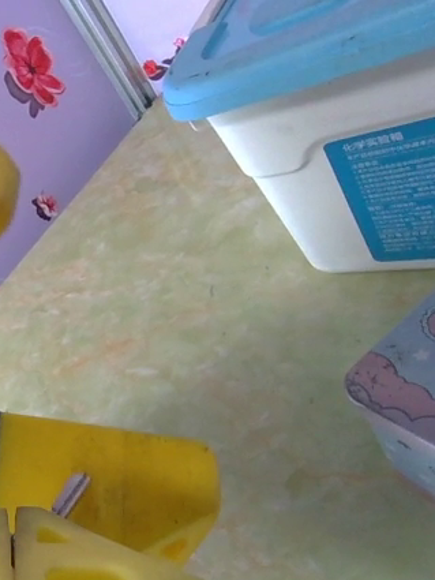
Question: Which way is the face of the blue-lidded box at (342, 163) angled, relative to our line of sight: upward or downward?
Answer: Down

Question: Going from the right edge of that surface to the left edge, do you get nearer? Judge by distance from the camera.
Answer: No

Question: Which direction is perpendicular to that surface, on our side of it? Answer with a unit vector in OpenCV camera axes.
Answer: x=-0.29, y=0.81, z=-0.51

